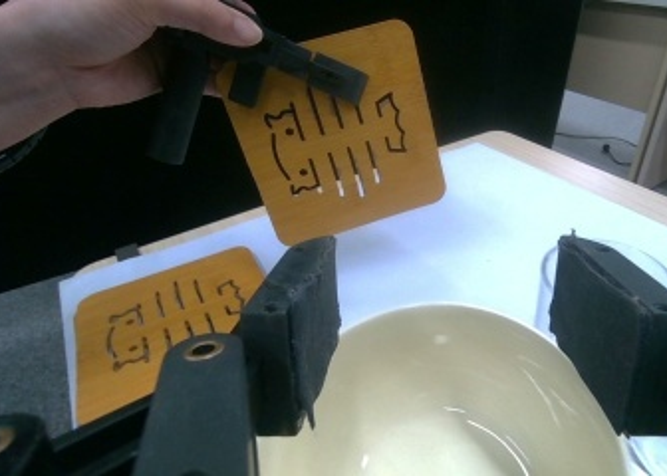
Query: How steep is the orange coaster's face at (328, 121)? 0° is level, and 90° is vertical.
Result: 77 deg
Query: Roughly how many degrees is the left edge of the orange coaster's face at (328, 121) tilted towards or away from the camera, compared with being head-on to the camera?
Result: 2 deg towards the camera
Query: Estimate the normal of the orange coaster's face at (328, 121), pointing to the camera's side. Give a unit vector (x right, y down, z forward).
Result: (0.05, 0.34, -0.94)
